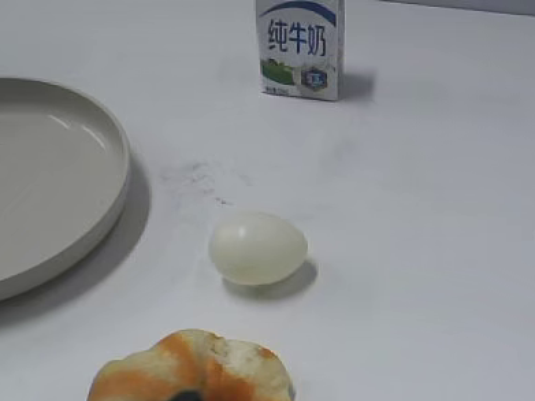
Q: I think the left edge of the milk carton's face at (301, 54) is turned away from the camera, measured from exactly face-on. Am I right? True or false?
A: True.
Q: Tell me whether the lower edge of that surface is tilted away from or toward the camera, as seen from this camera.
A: Away from the camera.
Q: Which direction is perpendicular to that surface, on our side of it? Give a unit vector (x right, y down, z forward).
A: [-0.25, 0.62, -0.74]
